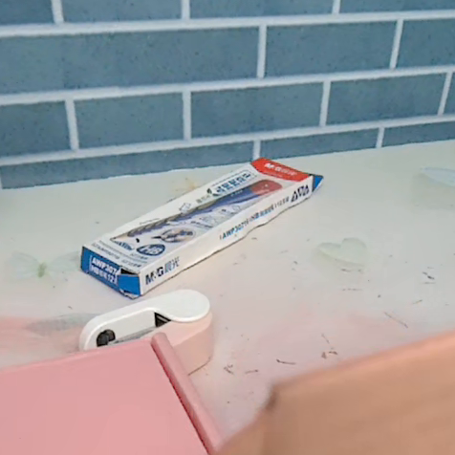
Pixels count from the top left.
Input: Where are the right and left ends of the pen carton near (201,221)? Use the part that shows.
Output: (315,161) and (88,282)
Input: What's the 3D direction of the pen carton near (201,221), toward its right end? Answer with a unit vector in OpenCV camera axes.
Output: [0.65, -0.33, 0.69]
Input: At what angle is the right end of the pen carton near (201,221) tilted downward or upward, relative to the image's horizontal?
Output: 28° up.
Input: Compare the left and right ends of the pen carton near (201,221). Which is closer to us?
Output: Left.
